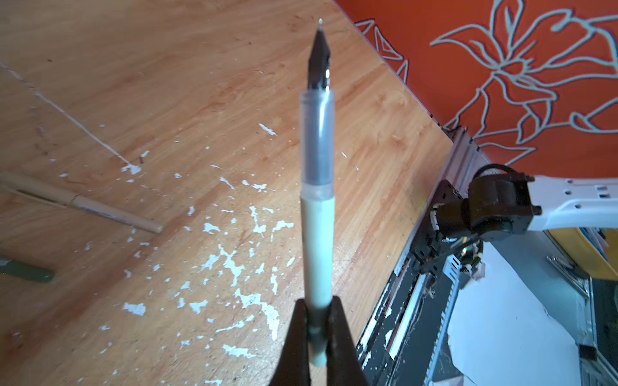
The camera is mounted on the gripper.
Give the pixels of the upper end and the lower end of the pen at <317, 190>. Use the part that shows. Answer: <315, 19> and <320, 365>
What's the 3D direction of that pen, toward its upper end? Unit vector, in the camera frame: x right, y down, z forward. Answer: (-0.03, -0.94, -0.35)
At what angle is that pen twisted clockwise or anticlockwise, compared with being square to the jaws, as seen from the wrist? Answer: 1 degree anticlockwise
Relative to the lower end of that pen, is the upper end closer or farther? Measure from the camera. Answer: closer
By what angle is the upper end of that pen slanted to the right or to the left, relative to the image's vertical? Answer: 1 degree to the left
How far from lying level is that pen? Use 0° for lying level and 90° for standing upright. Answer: 35 degrees
